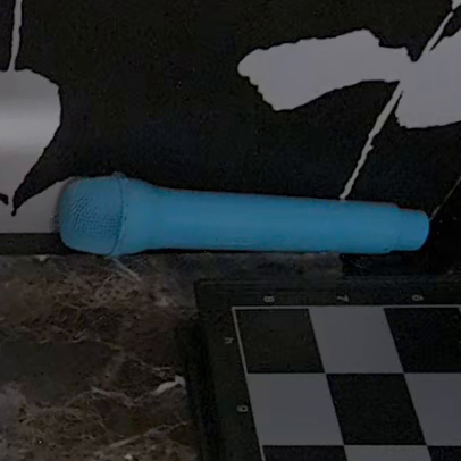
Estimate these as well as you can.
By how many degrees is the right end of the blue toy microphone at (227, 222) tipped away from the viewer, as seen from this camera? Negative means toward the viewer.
27
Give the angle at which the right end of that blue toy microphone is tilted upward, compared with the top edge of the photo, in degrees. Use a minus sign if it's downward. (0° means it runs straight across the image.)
-3
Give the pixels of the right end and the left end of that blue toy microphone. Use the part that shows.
(428, 232) and (57, 215)
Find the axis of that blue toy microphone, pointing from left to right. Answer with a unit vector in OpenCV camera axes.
(0.90, 0.07, 0.44)
